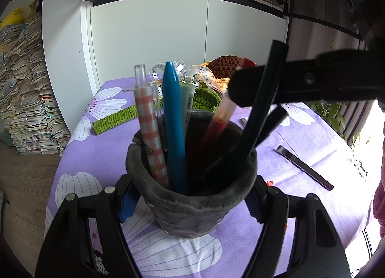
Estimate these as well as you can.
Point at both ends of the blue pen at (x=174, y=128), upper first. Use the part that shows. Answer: (x=170, y=61) and (x=180, y=195)
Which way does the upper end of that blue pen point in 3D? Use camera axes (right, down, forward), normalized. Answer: x=-0.04, y=-0.95, z=-0.32
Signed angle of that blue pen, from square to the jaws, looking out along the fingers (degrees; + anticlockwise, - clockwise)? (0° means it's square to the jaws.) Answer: 3
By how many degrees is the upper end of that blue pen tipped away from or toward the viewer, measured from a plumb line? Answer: away by 25°
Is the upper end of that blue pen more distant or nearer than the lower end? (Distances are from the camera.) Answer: nearer
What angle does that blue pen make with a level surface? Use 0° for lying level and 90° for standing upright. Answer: 65°
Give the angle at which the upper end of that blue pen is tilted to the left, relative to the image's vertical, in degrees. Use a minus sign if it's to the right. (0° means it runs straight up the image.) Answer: 4
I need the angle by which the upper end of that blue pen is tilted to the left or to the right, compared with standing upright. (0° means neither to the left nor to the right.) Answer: left by 1°
